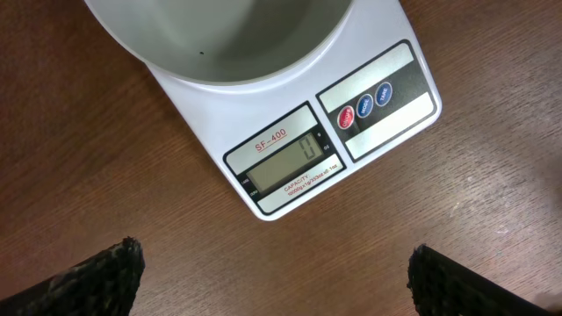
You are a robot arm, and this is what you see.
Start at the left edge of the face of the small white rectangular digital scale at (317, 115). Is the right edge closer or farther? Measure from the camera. farther
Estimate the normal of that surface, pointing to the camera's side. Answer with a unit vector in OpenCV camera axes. (0.09, 0.28, -0.96)
